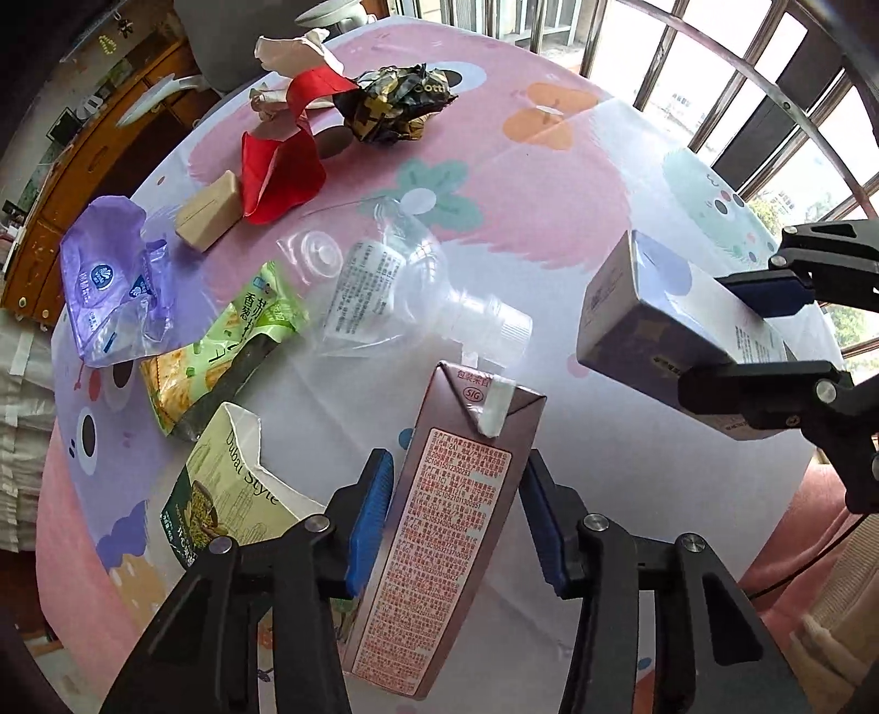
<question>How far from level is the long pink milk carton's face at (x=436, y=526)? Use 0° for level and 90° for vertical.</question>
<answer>2°</answer>
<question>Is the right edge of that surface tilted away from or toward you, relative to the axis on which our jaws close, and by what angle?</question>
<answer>3° toward</answer>
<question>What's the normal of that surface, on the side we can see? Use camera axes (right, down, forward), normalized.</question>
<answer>(-0.08, -0.25, -0.97)</answer>
